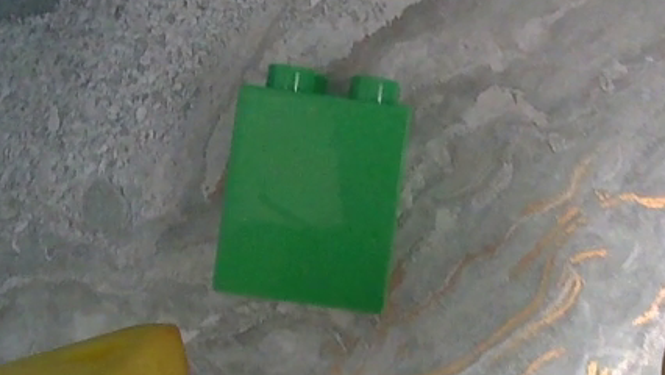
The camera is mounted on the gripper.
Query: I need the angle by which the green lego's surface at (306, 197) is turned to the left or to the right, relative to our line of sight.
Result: 9° to the left
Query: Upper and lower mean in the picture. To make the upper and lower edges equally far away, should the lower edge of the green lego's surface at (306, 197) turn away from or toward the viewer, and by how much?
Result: turn it 7° toward the viewer
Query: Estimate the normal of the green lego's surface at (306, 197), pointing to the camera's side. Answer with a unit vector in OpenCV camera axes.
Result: [-0.12, 0.11, -0.99]
